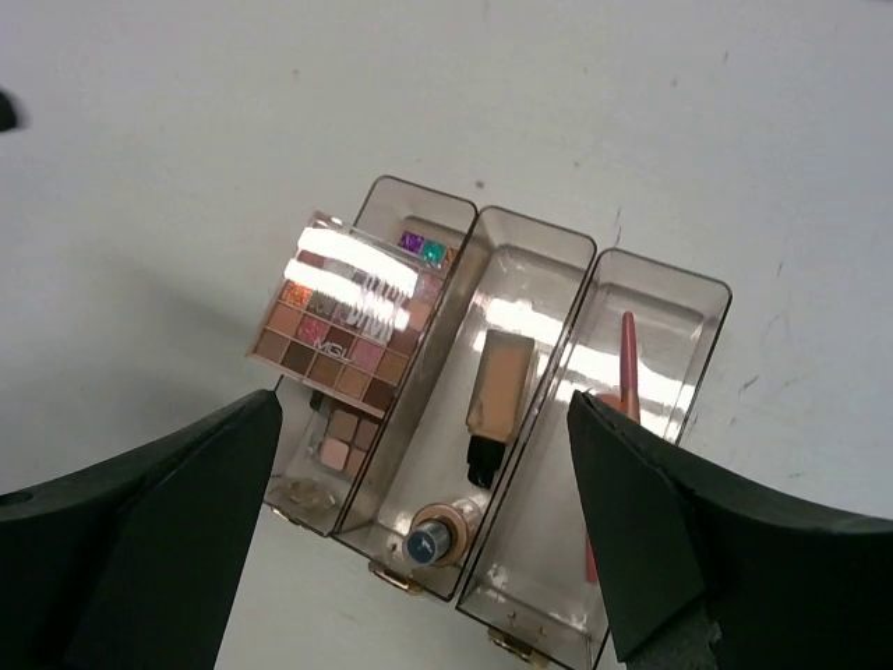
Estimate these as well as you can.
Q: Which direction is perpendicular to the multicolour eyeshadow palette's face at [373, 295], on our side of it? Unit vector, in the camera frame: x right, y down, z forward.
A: x=0.02, y=-0.09, z=-1.00
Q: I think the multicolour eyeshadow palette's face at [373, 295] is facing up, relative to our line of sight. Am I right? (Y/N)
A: Y
